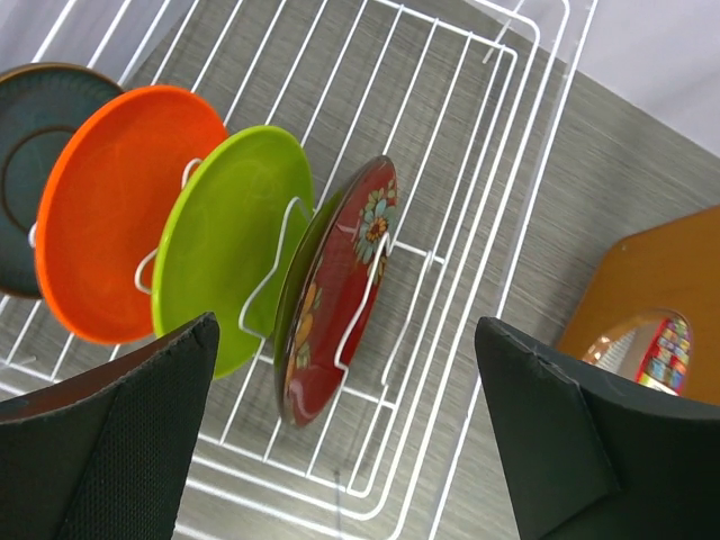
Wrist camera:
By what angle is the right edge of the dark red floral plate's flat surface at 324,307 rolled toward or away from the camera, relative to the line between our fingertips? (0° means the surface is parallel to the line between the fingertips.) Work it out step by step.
Normal (right, down, forward): x=0.91, y=0.26, z=-0.31
Line between the fingertips: x=1.00, y=0.00, z=0.01
Result: 65 degrees away

